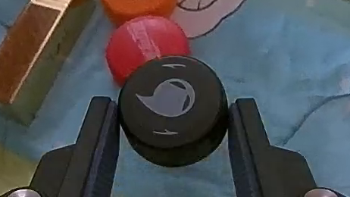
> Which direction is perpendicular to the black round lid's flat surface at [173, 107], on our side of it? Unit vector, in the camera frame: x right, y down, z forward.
x=-0.11, y=-0.42, z=-0.90
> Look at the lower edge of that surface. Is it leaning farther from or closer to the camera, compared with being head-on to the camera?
closer
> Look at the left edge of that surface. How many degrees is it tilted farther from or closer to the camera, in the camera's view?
7 degrees farther
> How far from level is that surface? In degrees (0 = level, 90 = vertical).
1 degree
